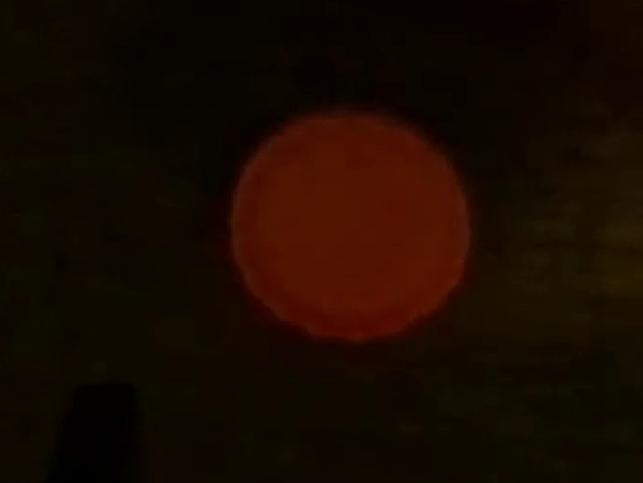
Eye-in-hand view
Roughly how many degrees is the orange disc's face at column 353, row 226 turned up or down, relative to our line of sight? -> 17° down
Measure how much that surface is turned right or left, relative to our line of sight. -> 4° left
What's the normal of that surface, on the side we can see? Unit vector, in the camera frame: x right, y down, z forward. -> (-0.09, 0.30, -0.95)
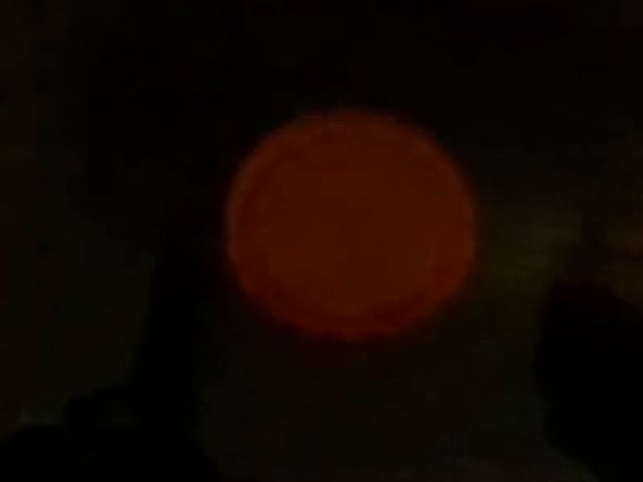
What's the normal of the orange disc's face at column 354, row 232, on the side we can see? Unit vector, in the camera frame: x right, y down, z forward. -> (-0.16, 0.32, -0.94)
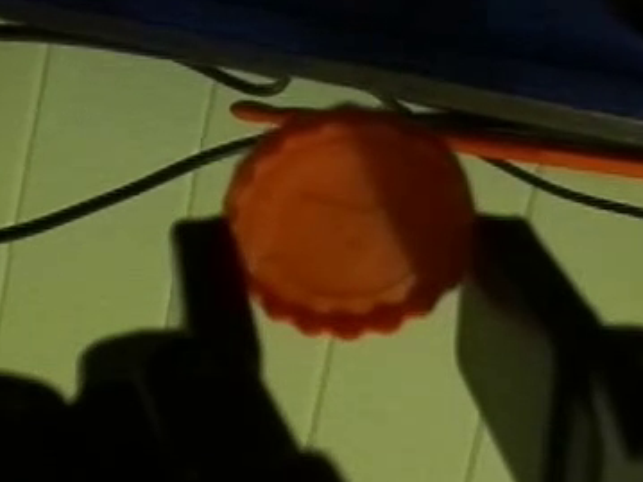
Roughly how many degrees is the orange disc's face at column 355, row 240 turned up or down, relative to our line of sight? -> 4° up
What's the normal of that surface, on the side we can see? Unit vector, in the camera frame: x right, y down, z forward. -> (0.14, -0.07, -0.99)
